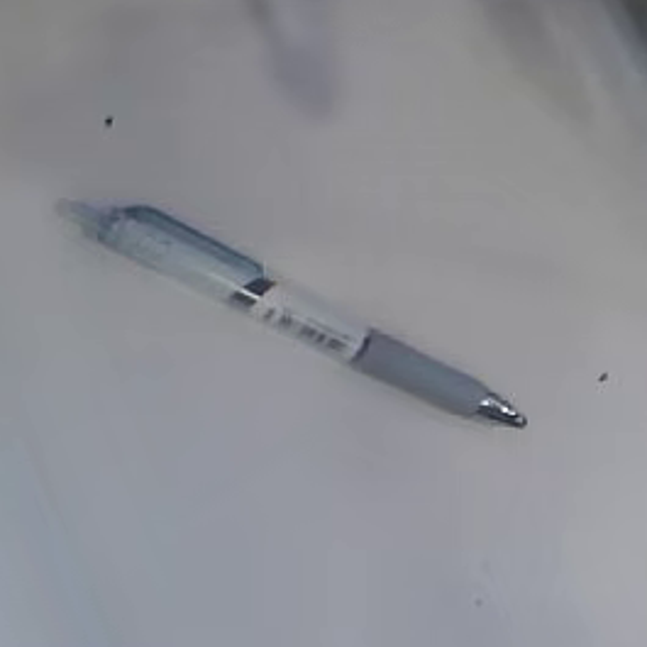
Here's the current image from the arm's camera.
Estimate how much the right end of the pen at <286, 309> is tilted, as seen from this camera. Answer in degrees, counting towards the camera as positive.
-9
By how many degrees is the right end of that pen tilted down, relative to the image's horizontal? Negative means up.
27
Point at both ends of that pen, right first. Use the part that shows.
<522, 429> and <65, 195>
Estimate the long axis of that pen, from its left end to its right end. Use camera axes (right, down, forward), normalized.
(0.87, 0.47, 0.18)
